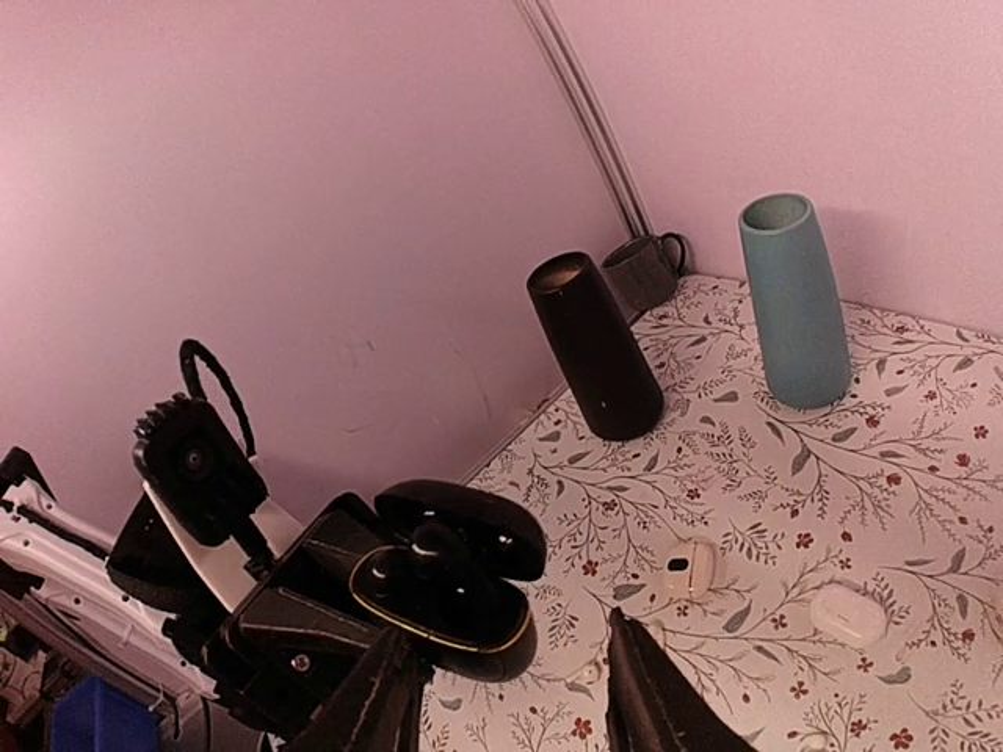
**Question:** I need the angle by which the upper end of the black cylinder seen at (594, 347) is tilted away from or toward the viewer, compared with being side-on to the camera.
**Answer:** Toward the viewer by 33°

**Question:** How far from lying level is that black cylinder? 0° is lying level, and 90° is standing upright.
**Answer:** 88°

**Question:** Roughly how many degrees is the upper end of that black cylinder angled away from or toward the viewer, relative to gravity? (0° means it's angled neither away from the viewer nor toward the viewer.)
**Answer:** Away from the viewer by 2°

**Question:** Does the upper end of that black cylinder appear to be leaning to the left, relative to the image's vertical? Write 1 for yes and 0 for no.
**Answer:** 1

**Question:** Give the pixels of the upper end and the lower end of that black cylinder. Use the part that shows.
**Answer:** (549, 259) and (637, 436)

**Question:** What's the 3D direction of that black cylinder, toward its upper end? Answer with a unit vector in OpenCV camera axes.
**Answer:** (-0.47, -0.73, -0.50)

